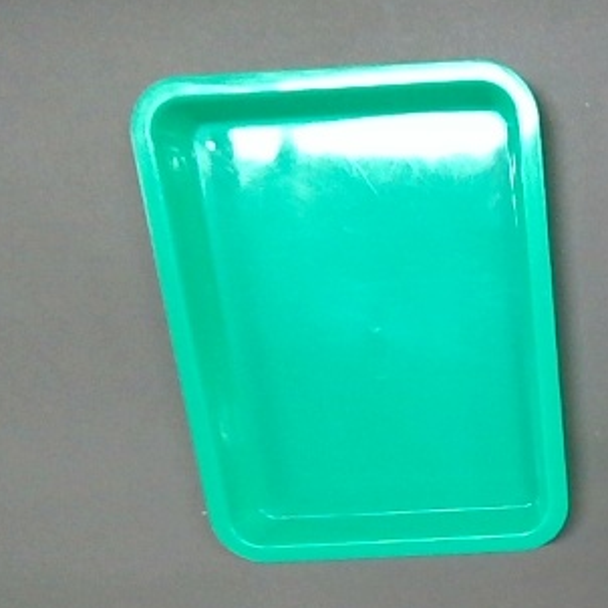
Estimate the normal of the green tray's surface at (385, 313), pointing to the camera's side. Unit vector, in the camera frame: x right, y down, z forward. x=-0.37, y=0.09, z=-0.93
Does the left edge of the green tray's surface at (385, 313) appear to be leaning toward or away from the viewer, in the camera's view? Away from the viewer.
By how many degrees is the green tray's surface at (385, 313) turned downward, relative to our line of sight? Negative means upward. 6
